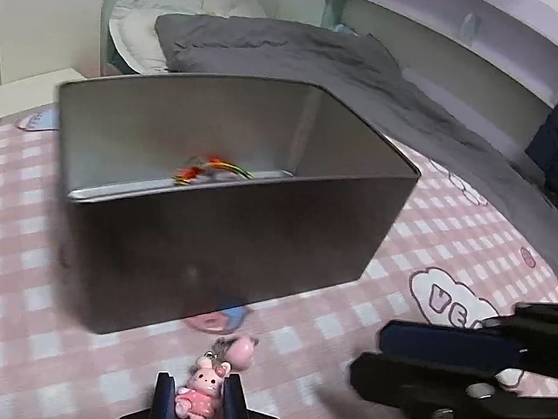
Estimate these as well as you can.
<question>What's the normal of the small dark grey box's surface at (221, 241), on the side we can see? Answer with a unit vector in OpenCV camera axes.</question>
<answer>(0.44, 0.65, -0.62)</answer>
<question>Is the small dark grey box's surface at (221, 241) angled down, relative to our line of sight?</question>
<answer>yes</answer>
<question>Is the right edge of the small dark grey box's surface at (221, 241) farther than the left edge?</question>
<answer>yes</answer>
